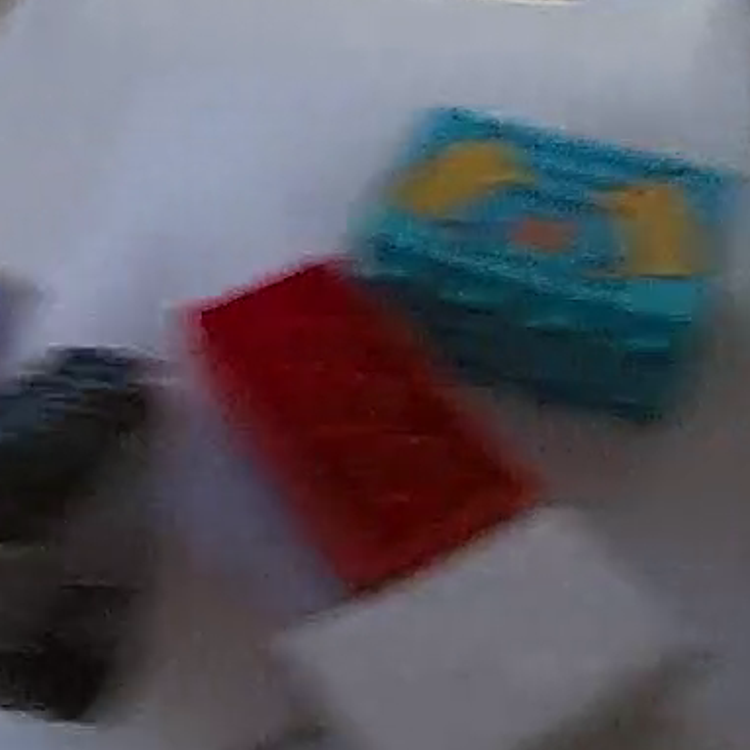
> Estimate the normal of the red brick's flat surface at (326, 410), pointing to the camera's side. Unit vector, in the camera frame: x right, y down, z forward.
x=-0.01, y=-0.56, z=-0.83
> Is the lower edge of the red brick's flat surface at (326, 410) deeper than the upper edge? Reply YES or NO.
NO
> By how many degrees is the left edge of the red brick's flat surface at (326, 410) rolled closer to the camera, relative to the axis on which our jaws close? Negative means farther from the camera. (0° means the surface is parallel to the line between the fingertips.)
-3
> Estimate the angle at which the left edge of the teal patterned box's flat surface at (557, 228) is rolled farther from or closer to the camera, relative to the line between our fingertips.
farther from the camera by 5°
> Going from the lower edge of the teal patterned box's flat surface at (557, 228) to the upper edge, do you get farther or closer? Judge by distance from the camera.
farther
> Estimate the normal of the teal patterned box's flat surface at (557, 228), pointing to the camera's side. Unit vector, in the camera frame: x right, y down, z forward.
x=-0.03, y=-0.56, z=-0.83
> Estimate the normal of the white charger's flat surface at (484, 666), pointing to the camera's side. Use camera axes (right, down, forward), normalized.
x=0.01, y=-0.64, z=-0.77
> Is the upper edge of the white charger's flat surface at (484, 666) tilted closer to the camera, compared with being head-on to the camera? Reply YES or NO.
NO
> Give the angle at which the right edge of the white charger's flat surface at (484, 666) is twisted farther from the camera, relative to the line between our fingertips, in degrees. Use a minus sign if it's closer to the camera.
-2
